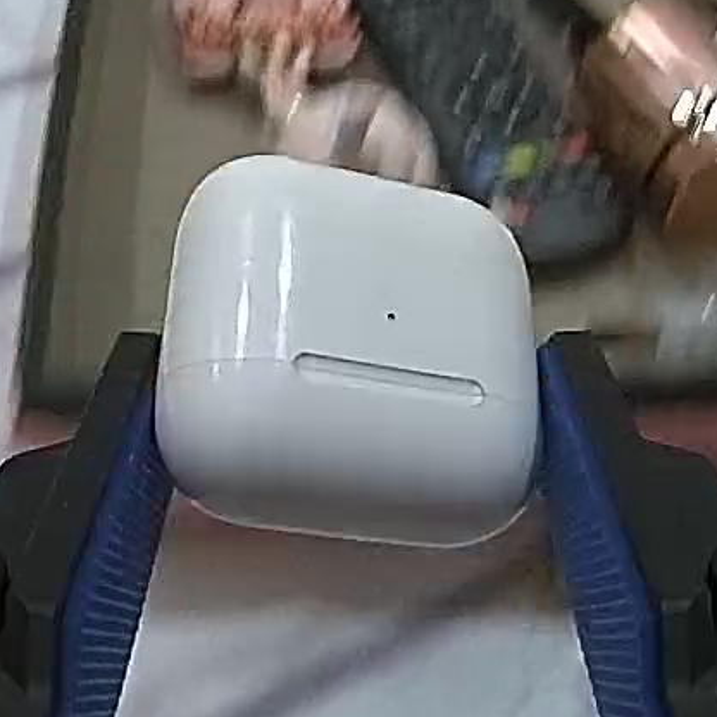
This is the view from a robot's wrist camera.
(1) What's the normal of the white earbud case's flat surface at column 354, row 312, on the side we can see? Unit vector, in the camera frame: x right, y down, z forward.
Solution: (0.23, -0.53, -0.82)
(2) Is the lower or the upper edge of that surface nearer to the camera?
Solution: The lower edge
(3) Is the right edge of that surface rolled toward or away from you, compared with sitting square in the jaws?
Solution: Away from me
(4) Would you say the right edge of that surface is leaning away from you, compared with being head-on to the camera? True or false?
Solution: True
